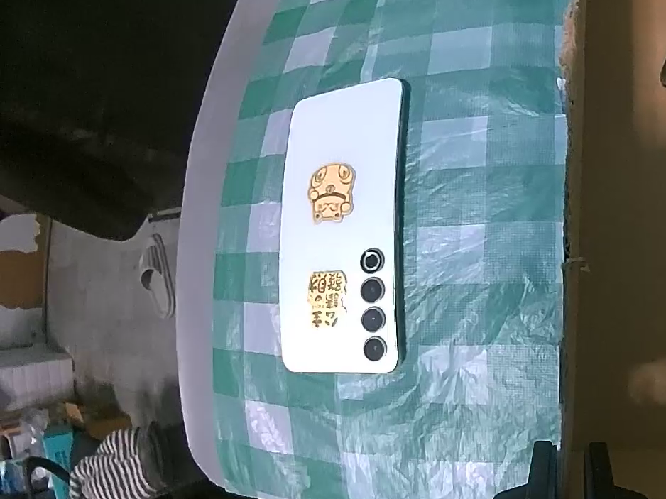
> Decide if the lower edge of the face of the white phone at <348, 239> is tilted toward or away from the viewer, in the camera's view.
toward
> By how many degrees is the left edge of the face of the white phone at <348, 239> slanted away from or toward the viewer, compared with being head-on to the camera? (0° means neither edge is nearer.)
29° away
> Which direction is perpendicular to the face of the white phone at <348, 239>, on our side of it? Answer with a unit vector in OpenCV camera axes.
[-0.51, -0.12, -0.85]
